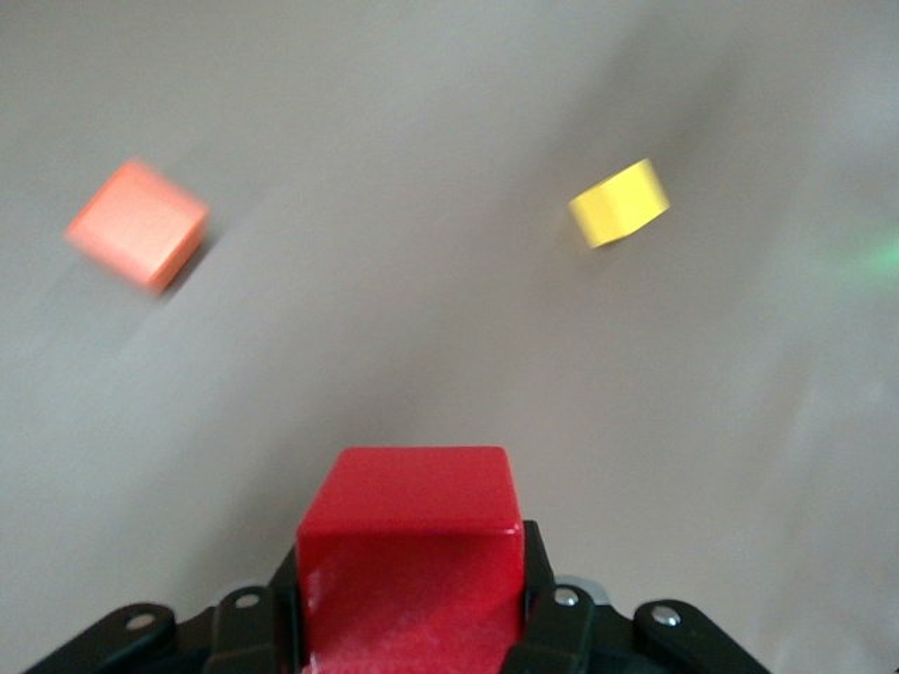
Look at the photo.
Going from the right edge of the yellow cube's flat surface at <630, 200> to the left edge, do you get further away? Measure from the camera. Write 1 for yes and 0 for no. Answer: 0
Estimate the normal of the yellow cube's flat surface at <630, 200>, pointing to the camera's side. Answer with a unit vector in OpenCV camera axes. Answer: [0.32, 0.15, -0.93]
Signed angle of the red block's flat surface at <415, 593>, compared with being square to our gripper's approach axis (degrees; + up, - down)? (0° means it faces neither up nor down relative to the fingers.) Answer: -7
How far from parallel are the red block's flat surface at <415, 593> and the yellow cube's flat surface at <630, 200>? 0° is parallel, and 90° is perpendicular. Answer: 17°
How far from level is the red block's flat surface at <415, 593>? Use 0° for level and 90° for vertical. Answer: 29°
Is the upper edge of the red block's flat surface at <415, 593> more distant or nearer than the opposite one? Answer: nearer
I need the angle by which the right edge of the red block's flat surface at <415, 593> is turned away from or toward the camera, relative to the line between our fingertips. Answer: away by 2°
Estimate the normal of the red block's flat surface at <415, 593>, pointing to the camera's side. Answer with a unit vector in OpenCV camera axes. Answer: [0.03, 0.20, -0.98]
